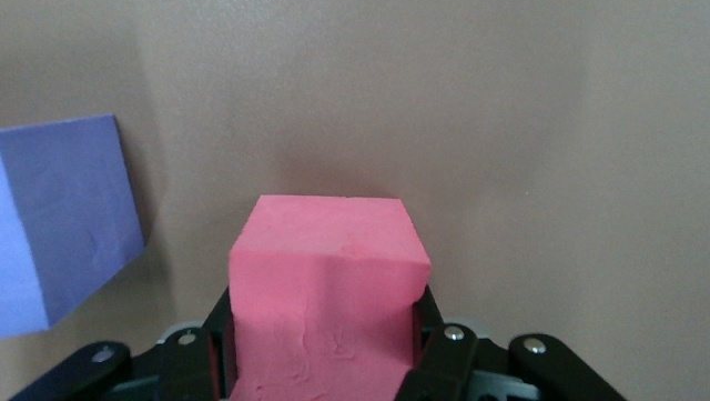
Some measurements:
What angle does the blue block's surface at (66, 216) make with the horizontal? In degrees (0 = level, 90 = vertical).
89 deg

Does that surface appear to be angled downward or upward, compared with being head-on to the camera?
up

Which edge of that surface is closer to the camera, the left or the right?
left

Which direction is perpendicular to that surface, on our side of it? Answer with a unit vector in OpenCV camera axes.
[0.99, -0.15, -0.05]

